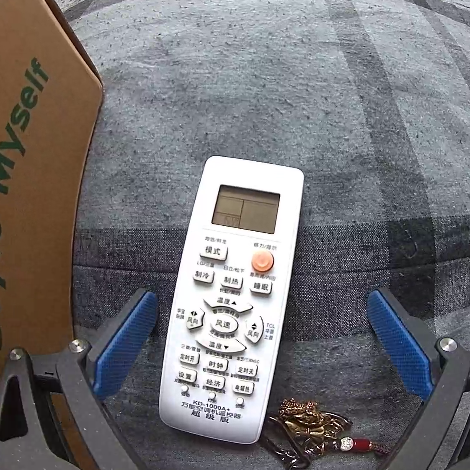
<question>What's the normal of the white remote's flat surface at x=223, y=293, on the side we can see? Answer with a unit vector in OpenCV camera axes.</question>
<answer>(-0.08, -0.22, -0.97)</answer>
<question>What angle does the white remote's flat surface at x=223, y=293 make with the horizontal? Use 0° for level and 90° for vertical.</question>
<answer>4°</answer>
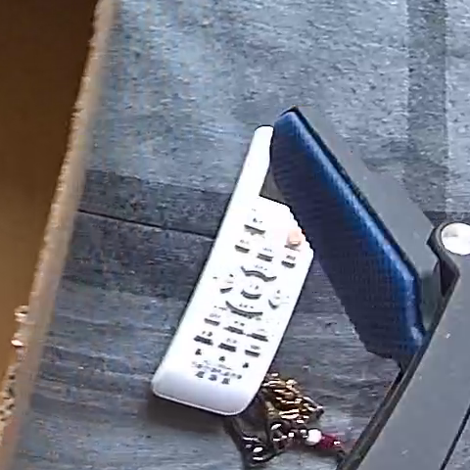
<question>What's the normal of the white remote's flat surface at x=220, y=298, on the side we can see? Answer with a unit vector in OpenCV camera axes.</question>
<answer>(0.32, -0.03, -0.95)</answer>
